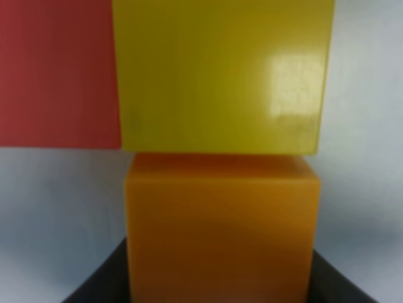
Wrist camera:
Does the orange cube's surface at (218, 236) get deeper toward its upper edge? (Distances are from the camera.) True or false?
False
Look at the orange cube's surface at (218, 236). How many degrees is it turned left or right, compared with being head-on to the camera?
Right by 4 deg
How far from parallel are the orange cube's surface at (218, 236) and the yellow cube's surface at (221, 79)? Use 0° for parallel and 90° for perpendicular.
3 deg
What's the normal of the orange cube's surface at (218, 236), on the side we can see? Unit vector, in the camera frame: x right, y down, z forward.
[0.03, 0.31, -0.95]
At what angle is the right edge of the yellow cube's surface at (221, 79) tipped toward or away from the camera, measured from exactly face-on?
Away by 3 deg
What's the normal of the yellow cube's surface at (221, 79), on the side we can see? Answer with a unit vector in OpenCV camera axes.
[0.01, 0.27, -0.96]
